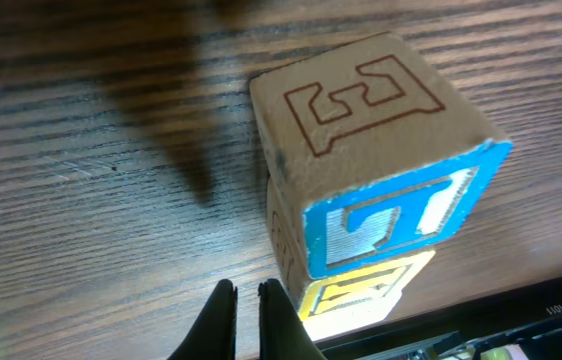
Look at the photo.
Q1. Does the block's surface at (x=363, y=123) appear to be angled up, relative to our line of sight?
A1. Yes

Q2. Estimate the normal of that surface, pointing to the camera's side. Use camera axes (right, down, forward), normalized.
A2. [-0.13, -0.56, -0.82]

